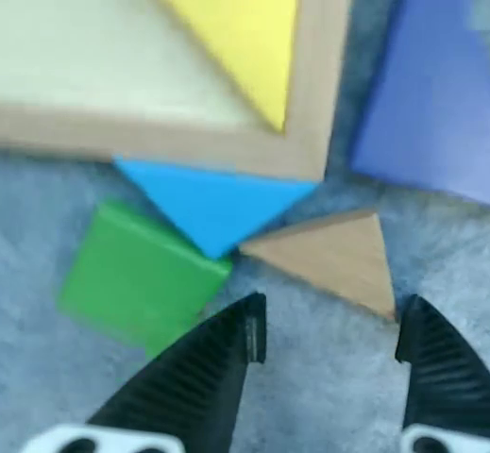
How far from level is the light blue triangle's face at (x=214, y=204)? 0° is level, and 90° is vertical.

2 degrees

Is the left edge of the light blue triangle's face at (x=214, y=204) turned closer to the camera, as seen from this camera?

no

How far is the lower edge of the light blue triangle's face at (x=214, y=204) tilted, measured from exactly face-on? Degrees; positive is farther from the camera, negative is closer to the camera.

21

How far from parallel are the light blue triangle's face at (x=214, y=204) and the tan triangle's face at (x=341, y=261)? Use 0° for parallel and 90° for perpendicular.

3 degrees

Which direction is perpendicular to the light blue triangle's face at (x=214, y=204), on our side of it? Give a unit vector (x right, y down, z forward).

x=-0.09, y=0.41, z=-0.91

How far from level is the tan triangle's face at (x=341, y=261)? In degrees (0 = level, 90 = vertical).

2 degrees

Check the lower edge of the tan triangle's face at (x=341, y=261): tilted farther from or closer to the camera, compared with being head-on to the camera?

farther from the camera

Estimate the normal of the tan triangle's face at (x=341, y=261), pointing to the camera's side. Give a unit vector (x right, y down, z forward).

x=-0.09, y=0.46, z=-0.89

